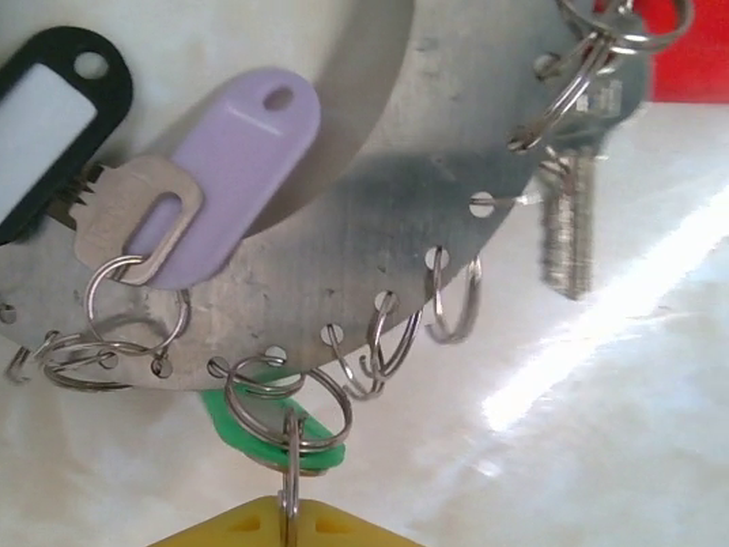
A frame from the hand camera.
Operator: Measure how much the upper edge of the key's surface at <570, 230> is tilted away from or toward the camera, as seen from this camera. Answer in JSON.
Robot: {"direction": "toward", "degrees": 11}
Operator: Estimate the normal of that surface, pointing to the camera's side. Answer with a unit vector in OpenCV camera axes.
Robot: [0.06, 0.24, -0.97]
